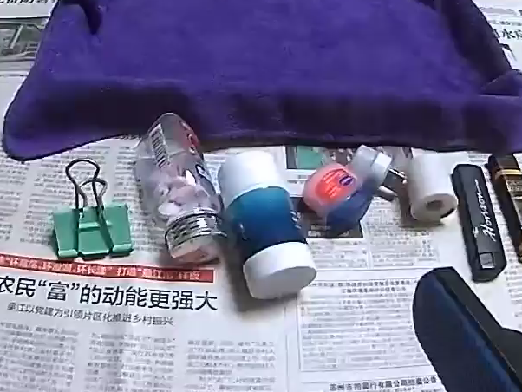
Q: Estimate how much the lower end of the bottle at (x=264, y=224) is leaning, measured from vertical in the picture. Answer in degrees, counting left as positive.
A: -17
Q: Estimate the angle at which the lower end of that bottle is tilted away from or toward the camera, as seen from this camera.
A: 28 deg toward
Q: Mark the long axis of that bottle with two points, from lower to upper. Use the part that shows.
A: (x=286, y=296) and (x=241, y=151)
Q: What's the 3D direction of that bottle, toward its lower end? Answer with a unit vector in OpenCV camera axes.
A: x=0.26, y=0.82, z=-0.50
